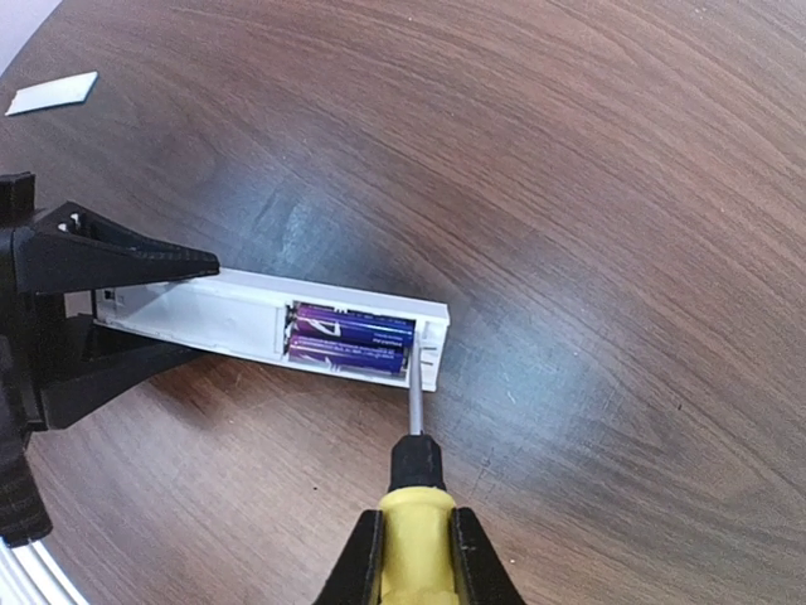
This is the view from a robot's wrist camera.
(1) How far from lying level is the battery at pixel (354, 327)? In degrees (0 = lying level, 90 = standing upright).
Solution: 10 degrees.
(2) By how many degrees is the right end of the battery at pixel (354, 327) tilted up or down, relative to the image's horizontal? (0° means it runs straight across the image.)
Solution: Down by 9 degrees.
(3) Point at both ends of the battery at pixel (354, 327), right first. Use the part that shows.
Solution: (413, 336) and (295, 317)
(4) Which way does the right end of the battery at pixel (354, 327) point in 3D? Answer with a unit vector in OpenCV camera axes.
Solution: [0.99, 0.15, 0.03]
